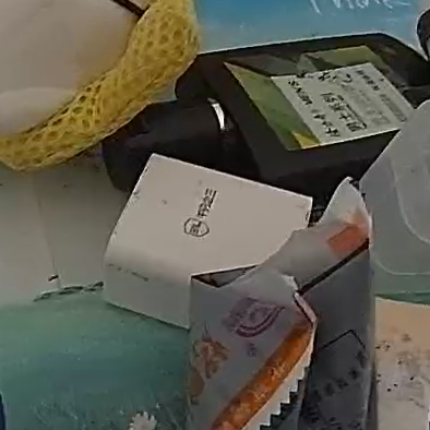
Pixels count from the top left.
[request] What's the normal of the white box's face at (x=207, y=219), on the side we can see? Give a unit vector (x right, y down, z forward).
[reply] [0.14, -0.64, -0.75]
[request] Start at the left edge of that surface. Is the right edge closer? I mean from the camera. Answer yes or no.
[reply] no
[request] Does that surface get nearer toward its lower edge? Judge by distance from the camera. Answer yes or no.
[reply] yes
